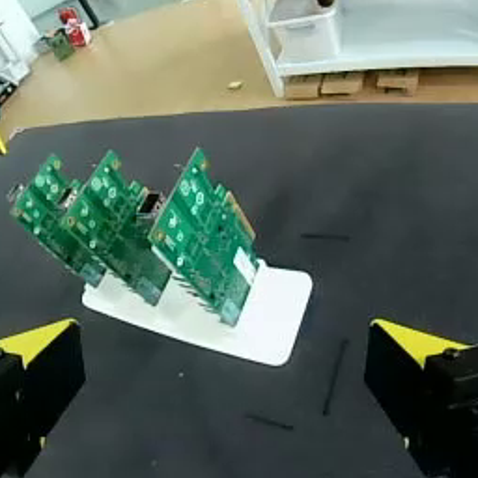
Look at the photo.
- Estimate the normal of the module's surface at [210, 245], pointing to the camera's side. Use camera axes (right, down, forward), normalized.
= (0.86, 0.11, -0.49)
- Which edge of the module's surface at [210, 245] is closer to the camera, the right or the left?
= left
